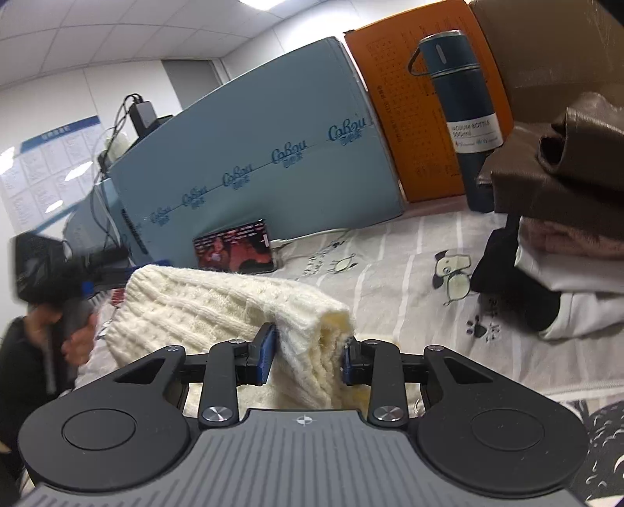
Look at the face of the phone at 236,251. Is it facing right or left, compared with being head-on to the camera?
left
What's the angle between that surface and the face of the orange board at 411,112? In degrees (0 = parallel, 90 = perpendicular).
23°
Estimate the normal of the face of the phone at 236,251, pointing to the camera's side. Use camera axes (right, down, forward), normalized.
(-0.45, 0.15, -0.88)
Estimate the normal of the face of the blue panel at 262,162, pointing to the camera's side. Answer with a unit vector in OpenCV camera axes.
(-0.16, 0.43, -0.89)
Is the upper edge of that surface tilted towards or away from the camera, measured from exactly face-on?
towards
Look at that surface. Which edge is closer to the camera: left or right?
the right edge
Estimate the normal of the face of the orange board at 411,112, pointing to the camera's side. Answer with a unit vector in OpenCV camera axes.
(-0.44, 0.51, -0.74)
